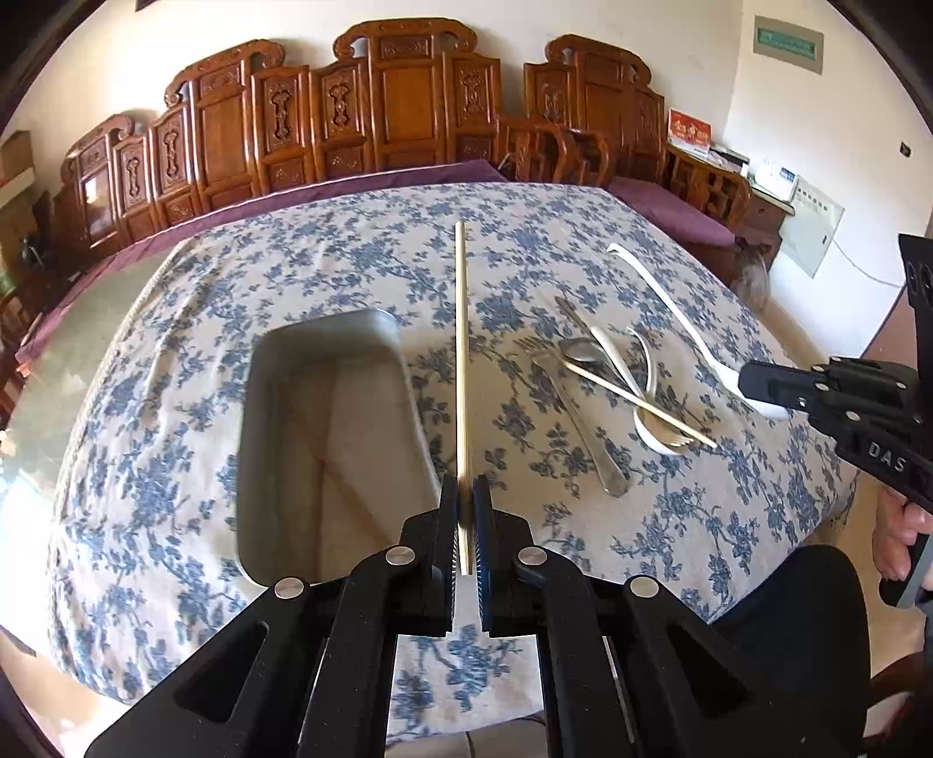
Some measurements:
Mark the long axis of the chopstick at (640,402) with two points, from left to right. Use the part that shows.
(560,360) and (717,447)

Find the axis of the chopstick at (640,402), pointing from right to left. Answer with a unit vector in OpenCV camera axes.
[-0.73, -0.43, 0.53]

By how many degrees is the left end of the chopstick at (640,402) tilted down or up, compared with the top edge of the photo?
29 degrees up

